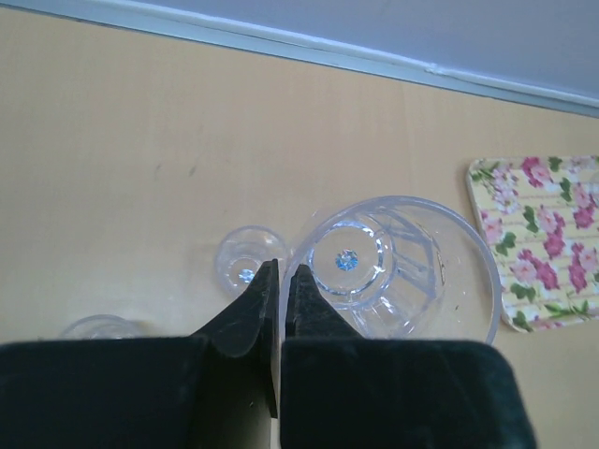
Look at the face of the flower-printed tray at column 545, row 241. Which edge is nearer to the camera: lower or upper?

lower

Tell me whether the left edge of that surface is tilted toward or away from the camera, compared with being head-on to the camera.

toward

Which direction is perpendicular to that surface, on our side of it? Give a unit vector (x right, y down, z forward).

x=0.24, y=-0.27, z=-0.93

